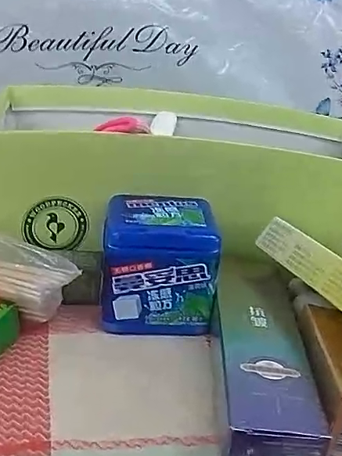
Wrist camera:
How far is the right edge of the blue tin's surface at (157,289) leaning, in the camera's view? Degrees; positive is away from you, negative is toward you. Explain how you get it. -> Normal (right, down, forward): x=0.08, y=0.36, z=-0.93
Result: 4
